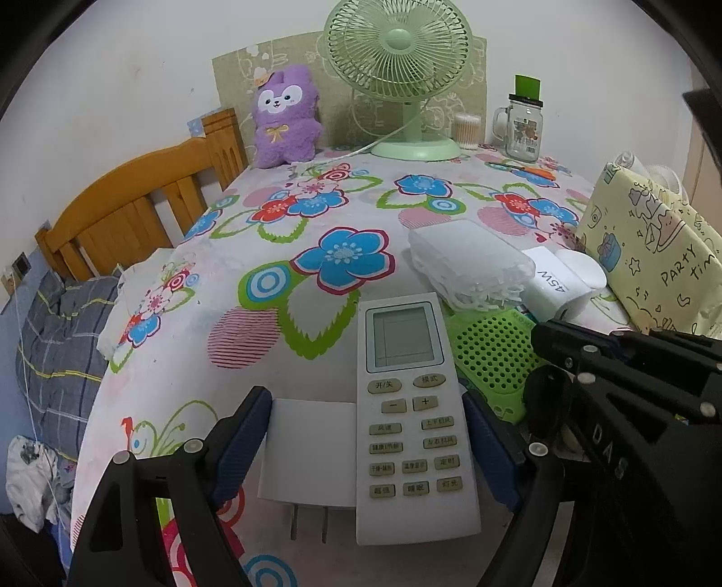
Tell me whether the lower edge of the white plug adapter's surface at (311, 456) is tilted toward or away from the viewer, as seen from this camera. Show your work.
Normal (right, down, forward): (-0.05, -0.71, -0.70)
Result: Toward
